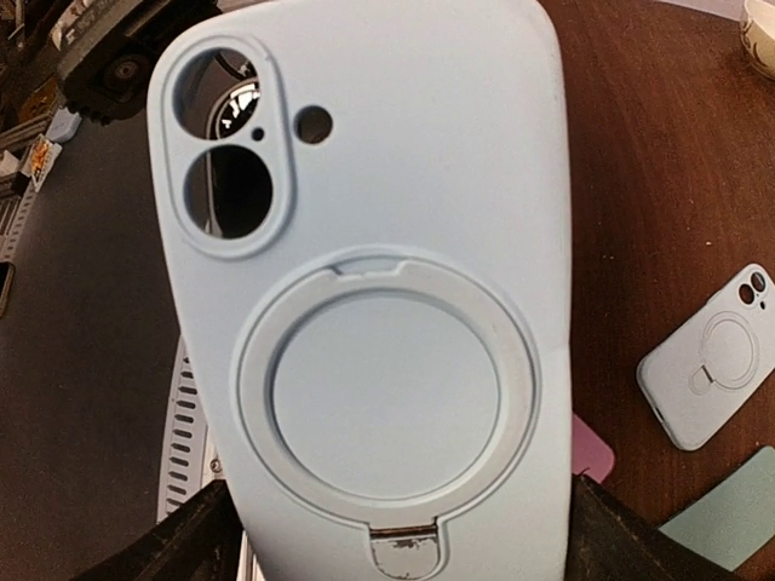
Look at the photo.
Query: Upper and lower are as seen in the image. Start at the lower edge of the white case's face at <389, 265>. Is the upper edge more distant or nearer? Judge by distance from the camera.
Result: Nearer.
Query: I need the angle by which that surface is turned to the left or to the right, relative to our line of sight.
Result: 2 deg to the left.
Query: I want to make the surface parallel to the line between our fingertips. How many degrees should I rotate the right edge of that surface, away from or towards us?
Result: Turn it 1 deg away from us.
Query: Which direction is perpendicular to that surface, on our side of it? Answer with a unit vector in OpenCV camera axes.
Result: x=-0.04, y=0.21, z=-0.98
